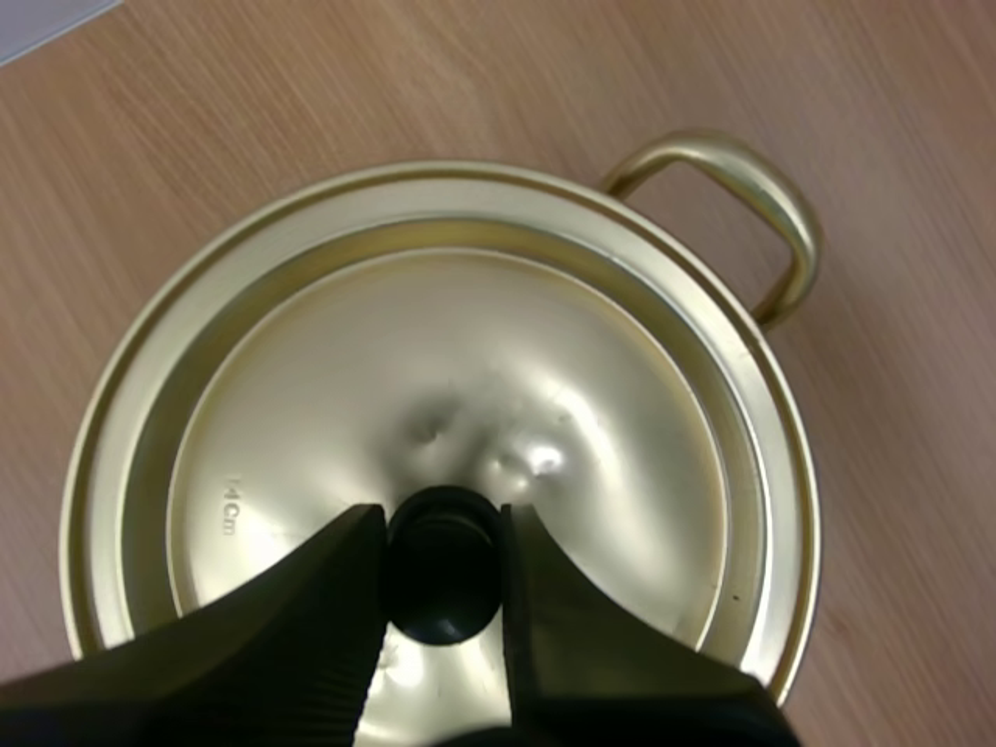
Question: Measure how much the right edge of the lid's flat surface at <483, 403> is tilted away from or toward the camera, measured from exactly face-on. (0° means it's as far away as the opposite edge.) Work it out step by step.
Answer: Normal (right, down, forward): [-0.03, 0.00, -1.00]
Result: 3° toward.

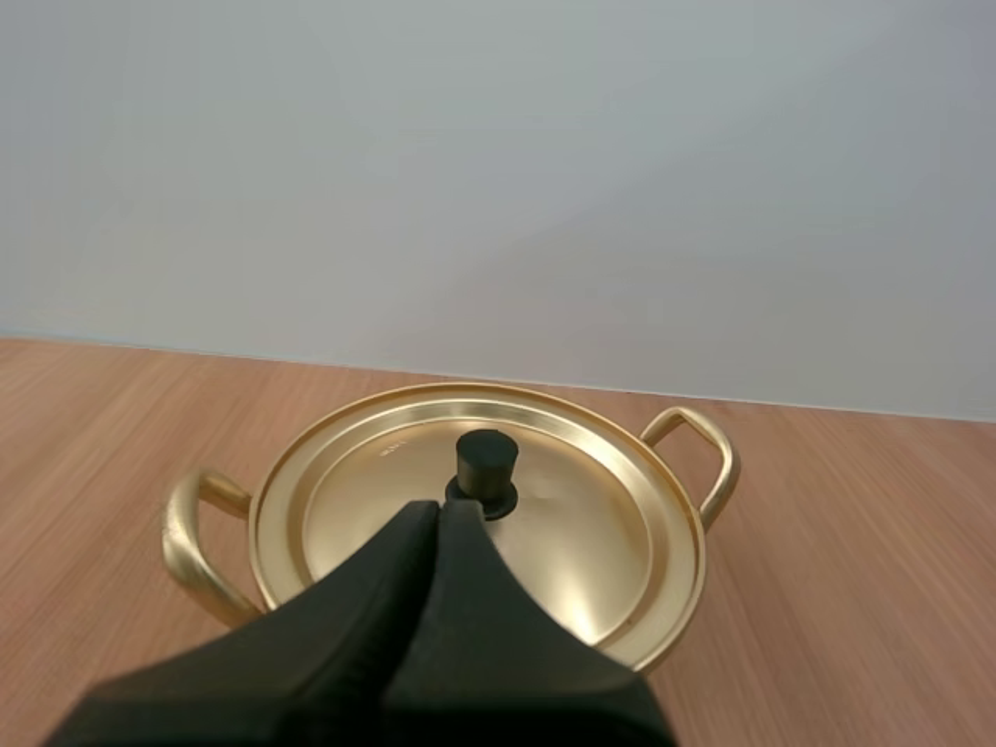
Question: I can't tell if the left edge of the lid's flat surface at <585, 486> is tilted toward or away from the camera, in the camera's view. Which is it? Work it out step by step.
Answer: Normal (right, down, forward): [0.11, -0.87, -0.48]
Result: Toward.

